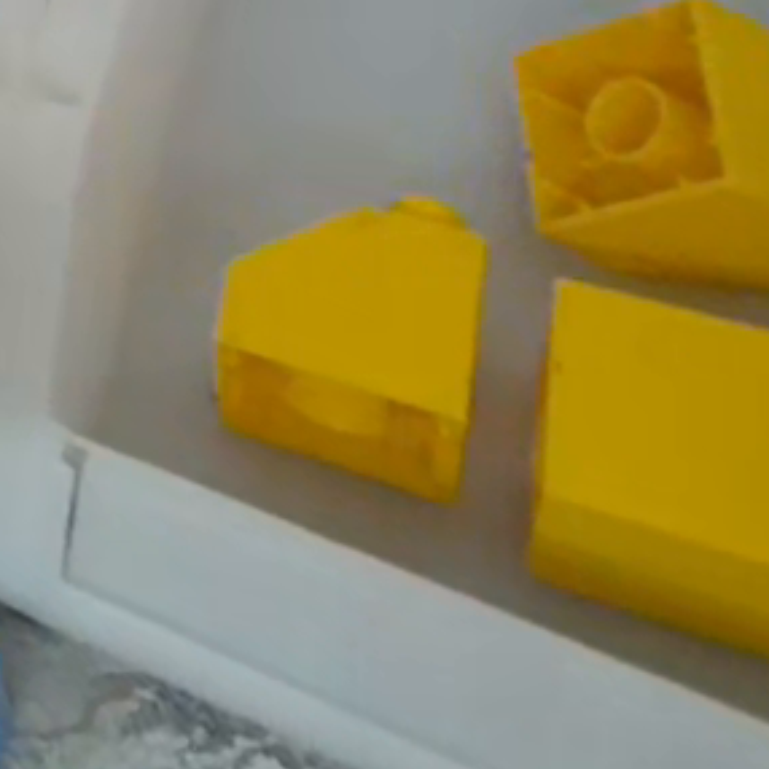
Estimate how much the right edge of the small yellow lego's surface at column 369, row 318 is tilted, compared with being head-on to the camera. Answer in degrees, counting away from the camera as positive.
4

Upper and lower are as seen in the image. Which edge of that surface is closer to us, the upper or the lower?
the lower edge

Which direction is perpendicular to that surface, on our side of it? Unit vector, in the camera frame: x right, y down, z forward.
[0.06, -0.41, -0.91]

